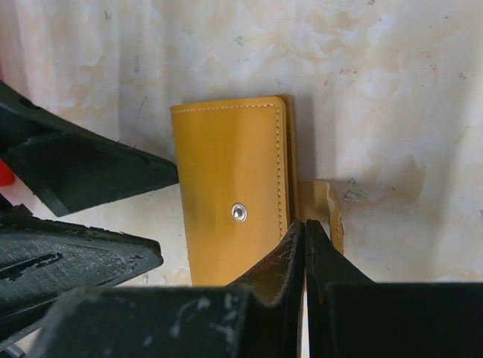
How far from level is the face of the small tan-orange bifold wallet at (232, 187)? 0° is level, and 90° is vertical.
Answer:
2°
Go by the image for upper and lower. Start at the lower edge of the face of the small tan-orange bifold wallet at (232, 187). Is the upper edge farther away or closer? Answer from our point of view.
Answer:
Closer
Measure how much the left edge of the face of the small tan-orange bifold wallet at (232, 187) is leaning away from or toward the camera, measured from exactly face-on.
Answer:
42° away from the camera
